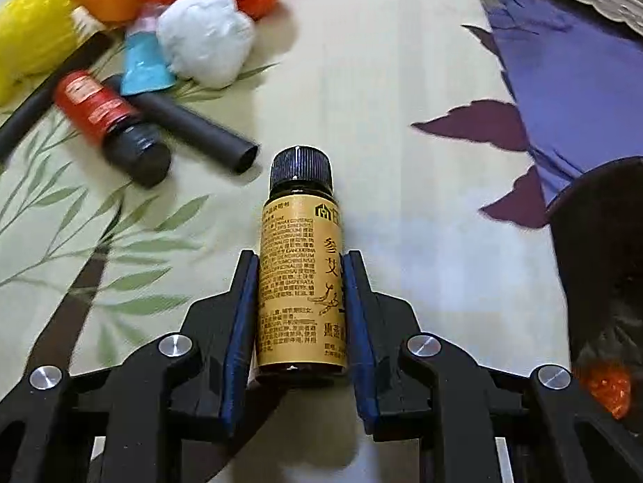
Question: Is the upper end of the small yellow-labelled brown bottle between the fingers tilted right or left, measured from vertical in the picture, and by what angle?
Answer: 0 degrees

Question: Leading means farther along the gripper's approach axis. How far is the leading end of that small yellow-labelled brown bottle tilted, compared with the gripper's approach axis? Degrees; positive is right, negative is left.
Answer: 0

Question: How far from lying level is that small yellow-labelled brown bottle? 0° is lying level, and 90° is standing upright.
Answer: 0 degrees

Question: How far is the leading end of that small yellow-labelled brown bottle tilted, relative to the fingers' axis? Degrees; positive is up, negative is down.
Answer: 36

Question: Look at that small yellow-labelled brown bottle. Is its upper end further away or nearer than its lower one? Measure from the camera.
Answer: further away

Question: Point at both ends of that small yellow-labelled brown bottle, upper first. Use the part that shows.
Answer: (299, 146) and (298, 383)

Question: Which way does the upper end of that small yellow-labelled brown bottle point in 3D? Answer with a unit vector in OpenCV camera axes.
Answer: x=-0.03, y=-0.88, z=0.48

